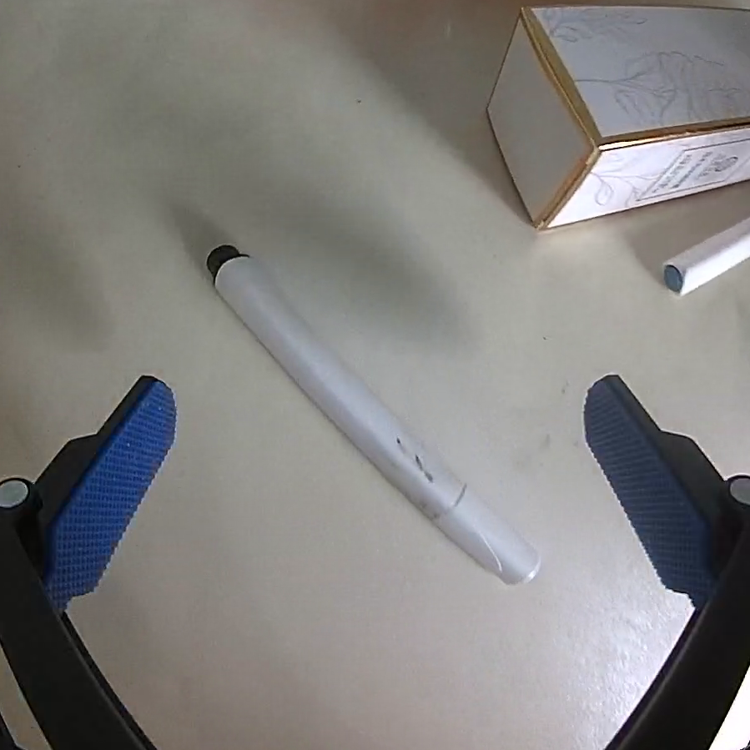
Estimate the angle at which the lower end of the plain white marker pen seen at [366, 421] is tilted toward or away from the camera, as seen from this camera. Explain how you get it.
Ends: lower [532, 577]; upper [211, 252]
Axis, upper to lower (right, down, forward): [0.69, 0.72, -0.07]
Result: 1° toward the camera.
